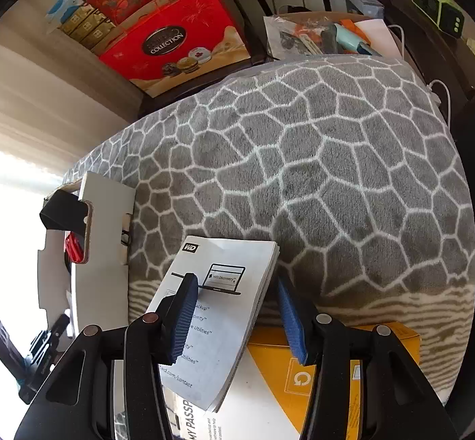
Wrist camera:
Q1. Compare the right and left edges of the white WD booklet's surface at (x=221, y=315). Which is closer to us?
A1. Right

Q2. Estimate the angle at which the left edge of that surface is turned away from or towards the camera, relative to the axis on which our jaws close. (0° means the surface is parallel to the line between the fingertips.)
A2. Away by 24 deg

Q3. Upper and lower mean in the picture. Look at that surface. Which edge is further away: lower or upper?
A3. Upper

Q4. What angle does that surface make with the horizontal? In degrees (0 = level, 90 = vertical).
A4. 31 deg

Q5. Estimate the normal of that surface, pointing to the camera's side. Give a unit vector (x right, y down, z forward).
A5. (-0.39, -0.65, -0.65)

